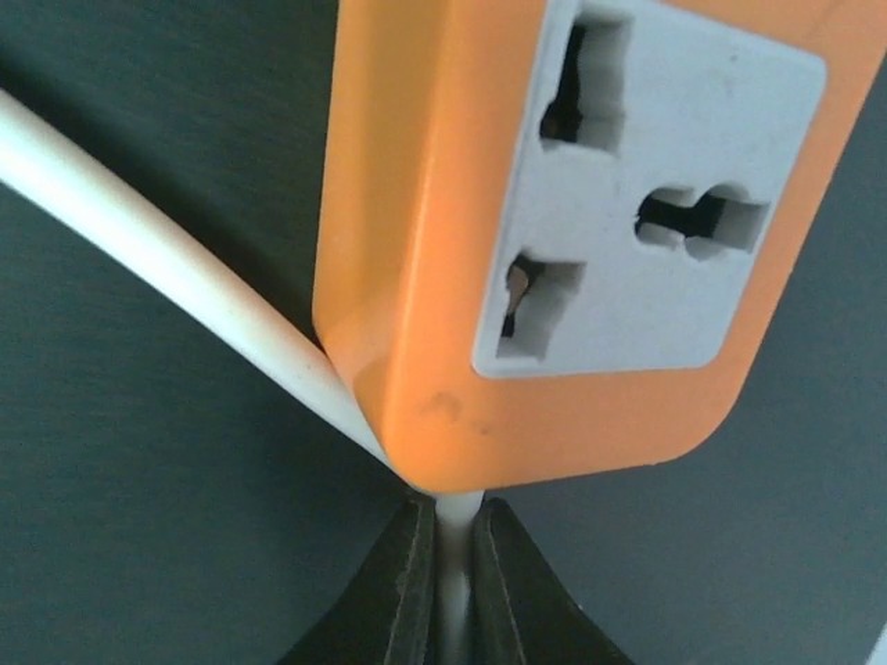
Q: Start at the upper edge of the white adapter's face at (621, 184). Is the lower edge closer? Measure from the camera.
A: No.
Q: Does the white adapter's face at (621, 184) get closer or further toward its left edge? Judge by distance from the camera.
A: Closer.
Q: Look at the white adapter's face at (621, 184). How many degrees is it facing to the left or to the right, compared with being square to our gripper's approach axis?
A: 22 degrees to the right.
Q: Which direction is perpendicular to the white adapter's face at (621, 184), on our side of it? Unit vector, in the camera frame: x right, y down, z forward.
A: [0.36, 0.39, -0.85]
